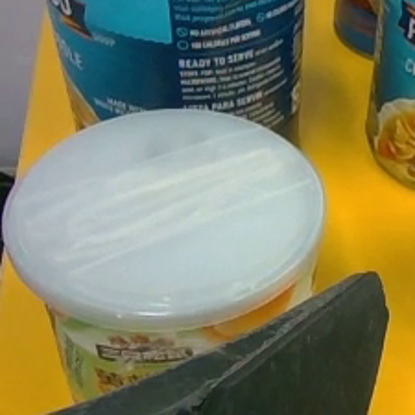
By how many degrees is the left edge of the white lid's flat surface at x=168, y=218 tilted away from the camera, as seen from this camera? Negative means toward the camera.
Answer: 5
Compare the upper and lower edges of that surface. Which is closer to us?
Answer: the lower edge
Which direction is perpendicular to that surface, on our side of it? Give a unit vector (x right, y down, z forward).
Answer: [-0.04, -0.65, -0.76]
